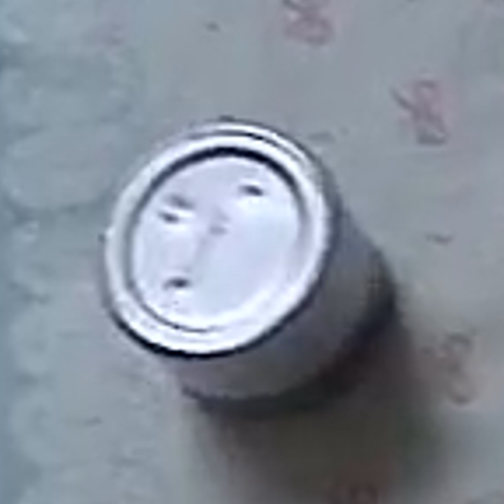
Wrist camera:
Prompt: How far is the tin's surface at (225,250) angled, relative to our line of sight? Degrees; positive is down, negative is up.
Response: -23

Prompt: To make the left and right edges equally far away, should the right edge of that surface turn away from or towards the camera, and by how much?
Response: Turn it away from the camera by 23 deg

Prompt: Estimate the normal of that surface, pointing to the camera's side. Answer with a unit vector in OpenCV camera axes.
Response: (-0.36, -0.37, -0.86)

